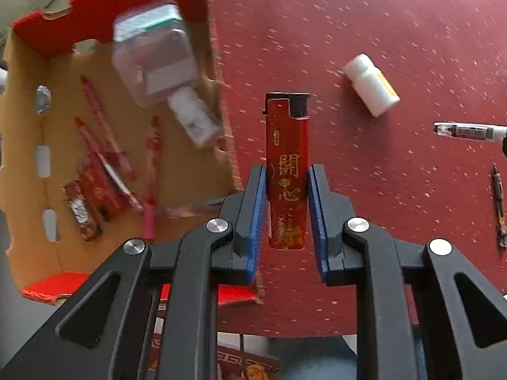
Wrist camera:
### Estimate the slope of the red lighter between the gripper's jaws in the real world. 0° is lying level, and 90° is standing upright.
16 degrees.

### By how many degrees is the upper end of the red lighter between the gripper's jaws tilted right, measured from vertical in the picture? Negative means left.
-1

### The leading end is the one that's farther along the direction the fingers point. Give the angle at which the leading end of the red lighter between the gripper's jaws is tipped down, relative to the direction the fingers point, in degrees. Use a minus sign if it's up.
-74

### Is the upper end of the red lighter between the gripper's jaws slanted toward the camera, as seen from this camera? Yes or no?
Yes.

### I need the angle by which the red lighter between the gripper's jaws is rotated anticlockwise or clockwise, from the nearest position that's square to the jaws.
Anticlockwise by 2 degrees.

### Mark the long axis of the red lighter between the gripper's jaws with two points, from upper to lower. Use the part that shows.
<286, 92> and <290, 250>

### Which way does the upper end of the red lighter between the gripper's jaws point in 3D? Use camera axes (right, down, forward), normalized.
(-0.04, -0.95, -0.30)

